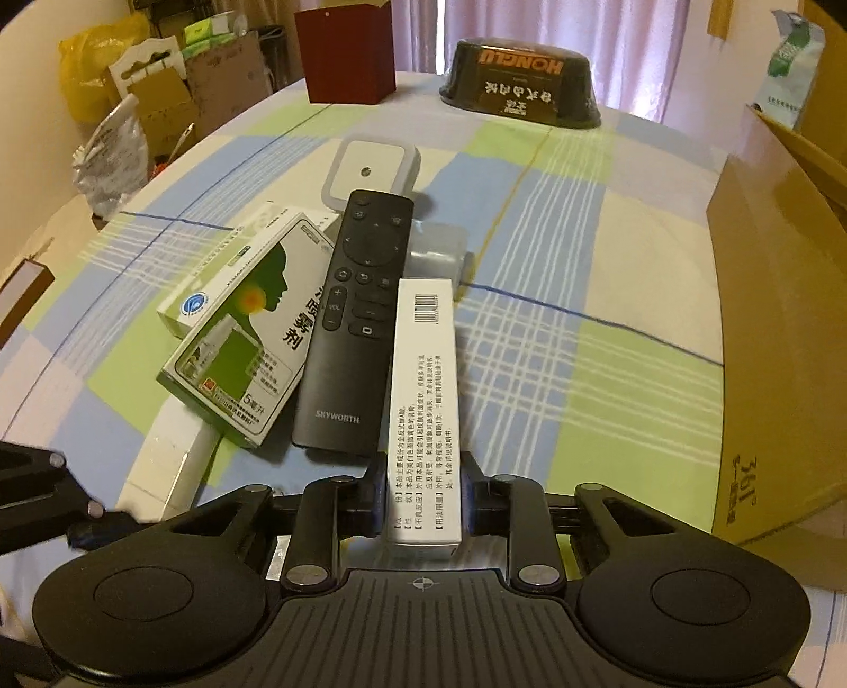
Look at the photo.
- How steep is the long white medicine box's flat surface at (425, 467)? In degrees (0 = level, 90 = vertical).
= 4°
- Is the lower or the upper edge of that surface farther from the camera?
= the upper edge
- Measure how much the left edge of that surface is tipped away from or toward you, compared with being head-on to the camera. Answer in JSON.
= {"direction": "none", "degrees": 0}
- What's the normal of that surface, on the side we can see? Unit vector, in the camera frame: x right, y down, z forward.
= (-0.01, -0.66, -0.75)
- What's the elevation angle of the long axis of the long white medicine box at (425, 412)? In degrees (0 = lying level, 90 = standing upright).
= 4°
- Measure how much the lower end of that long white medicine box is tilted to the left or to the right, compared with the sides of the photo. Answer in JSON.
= {"direction": "left", "degrees": 1}
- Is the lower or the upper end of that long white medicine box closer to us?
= the lower end
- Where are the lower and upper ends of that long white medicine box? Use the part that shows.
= (423, 547) and (427, 277)
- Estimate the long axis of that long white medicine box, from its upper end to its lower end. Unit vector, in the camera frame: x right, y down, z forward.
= (-0.02, 0.76, -0.65)
